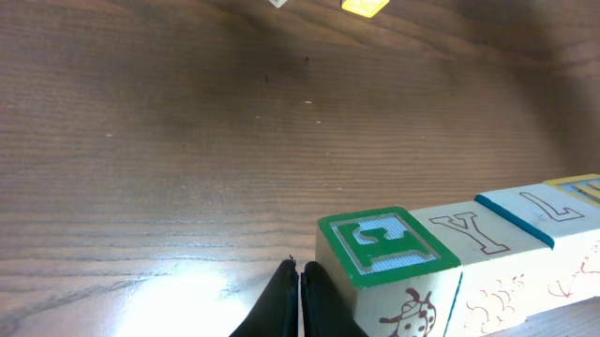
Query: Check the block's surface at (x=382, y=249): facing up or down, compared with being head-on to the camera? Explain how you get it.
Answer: Normal (right, down, forward): (0.00, -0.89, -0.46)
Result: up
